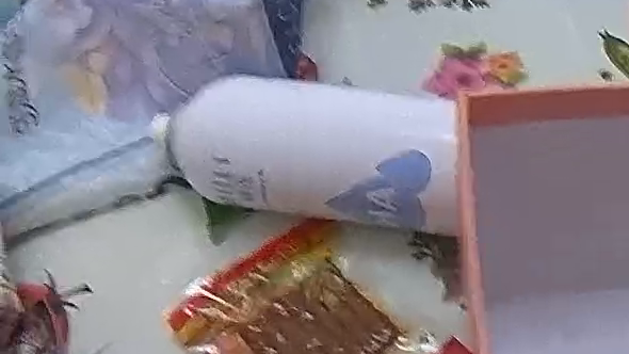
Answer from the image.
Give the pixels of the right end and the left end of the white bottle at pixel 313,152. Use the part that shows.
469,179 and 161,129
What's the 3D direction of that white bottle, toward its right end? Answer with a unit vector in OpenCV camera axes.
(0.92, 0.16, -0.36)
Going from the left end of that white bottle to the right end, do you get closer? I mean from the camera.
yes
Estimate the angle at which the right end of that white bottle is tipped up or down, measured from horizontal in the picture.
9° down
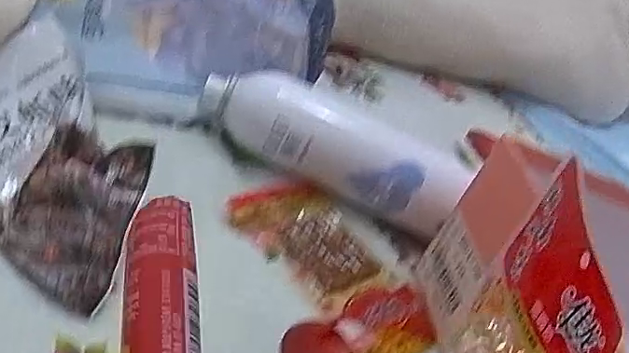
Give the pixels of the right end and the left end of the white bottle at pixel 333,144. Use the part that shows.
456,209 and 206,83
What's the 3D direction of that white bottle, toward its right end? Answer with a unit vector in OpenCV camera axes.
(0.90, 0.44, 0.08)
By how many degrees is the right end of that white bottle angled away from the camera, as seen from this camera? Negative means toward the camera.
5
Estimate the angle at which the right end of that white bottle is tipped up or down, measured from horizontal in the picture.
27° down
